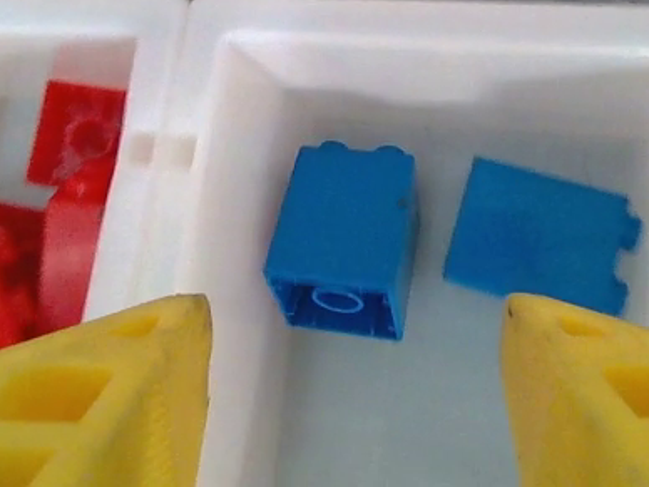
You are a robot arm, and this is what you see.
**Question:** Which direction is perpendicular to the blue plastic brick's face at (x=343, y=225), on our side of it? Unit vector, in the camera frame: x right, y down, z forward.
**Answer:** (-0.15, -0.24, -0.96)

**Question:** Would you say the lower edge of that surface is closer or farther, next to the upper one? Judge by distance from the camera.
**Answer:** Closer

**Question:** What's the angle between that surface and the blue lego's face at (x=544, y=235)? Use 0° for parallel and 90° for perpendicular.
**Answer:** 14°

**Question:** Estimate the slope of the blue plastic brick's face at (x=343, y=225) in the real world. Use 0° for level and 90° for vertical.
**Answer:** 12°

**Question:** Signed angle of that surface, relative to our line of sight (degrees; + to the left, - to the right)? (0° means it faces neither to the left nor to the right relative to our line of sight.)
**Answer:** 7

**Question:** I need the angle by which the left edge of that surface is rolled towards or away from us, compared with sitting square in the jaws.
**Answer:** Away from us by 6°

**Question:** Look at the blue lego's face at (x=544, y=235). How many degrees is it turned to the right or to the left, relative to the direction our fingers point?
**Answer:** To the left by 12°

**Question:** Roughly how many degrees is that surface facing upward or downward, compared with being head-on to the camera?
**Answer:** Upward by 1°

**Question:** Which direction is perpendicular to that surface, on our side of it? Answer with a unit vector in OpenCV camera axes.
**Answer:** (-0.21, 0.00, -0.98)

